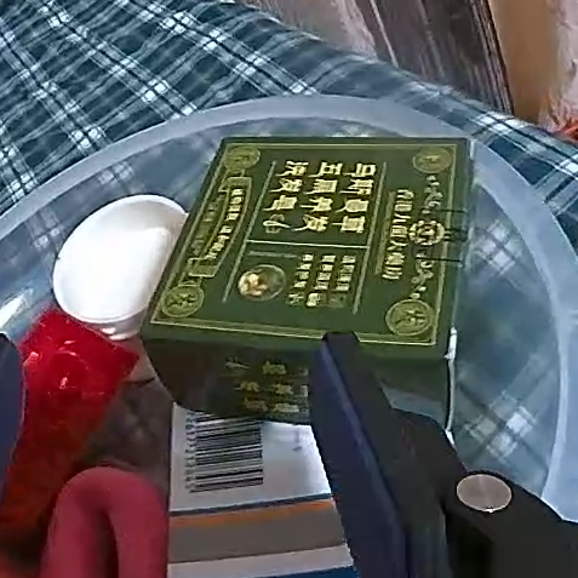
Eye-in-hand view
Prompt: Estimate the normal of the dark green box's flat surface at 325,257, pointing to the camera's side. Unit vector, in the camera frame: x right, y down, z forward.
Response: x=-0.16, y=-0.63, z=-0.76

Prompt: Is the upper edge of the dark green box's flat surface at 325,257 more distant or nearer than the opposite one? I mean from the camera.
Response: more distant

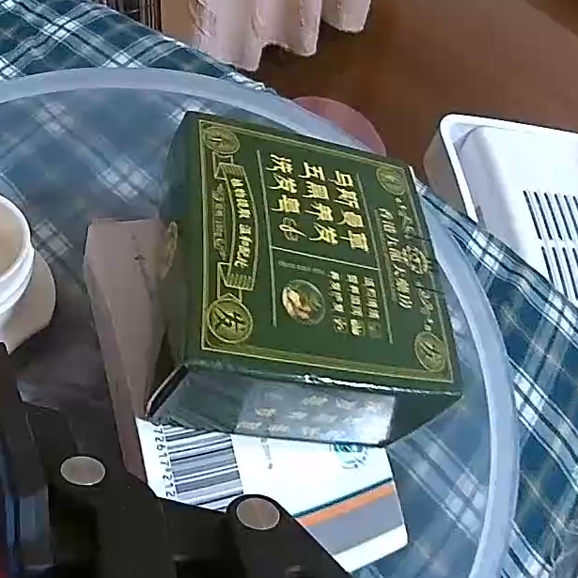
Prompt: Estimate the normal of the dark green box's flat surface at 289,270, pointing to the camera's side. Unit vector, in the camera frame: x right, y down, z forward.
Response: x=0.41, y=-0.51, z=-0.75

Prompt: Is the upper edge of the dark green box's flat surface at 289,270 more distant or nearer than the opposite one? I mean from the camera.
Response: more distant

